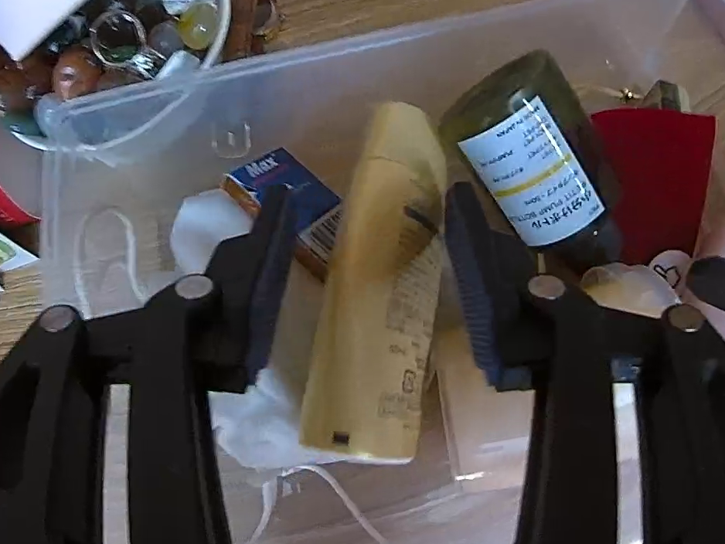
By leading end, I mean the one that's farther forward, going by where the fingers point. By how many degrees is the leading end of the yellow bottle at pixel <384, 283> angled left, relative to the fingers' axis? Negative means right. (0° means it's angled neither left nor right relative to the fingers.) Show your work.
Ends: upper <411, 104>; lower <352, 458>
Axis, lower to upper (right, down, forward): [0.17, -0.94, 0.29]
Fingers: [0.01, -0.63, 0.78]
Result: -11

